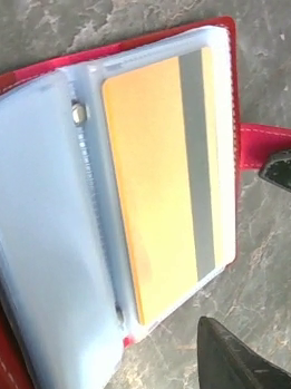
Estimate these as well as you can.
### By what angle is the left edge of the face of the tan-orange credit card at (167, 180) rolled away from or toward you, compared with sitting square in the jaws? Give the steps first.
Normal (right, down, forward): [0.75, 0.15, -0.64]
Line between the fingertips: [1.00, 0.00, 0.05]
Result: 46° toward.

